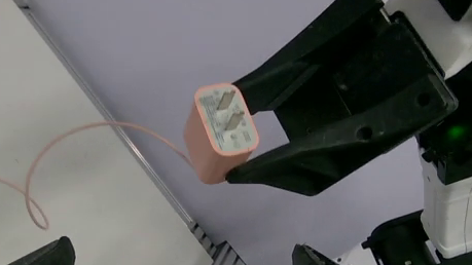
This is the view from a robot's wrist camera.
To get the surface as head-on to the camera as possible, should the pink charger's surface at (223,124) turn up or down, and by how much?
Turn it 24° down
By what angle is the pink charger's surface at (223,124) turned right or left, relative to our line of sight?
9° right
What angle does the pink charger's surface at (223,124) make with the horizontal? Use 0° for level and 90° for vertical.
50°
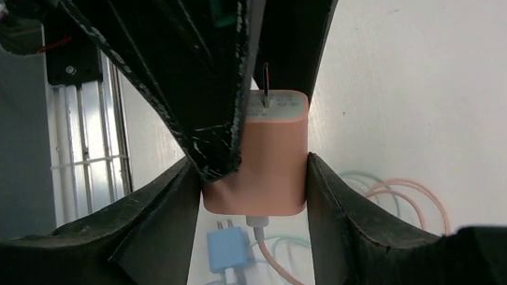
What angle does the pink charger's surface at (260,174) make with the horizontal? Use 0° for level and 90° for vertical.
33°
